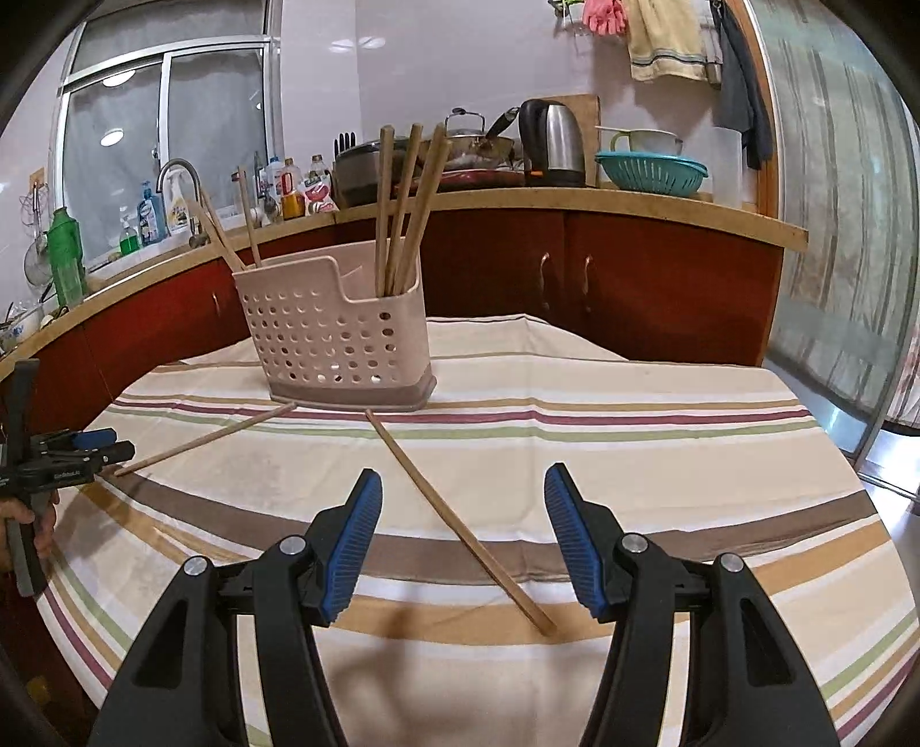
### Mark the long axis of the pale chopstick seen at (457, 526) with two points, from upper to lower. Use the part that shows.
(366, 410) and (555, 632)

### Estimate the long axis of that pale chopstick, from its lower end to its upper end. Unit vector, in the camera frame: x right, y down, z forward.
[-0.54, -0.37, 0.76]

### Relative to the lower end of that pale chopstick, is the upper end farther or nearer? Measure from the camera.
farther

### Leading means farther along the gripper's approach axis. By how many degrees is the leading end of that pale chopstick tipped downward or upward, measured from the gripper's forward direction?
upward by 13°

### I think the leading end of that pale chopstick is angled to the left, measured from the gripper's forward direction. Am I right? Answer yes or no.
yes

